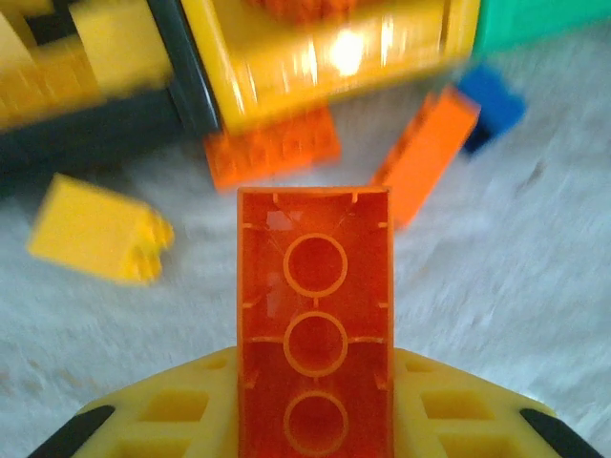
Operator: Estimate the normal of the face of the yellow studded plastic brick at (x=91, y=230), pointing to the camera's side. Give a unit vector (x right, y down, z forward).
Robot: (0.04, -0.17, -0.98)
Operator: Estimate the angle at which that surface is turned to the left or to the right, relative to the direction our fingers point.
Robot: 5° to the right.
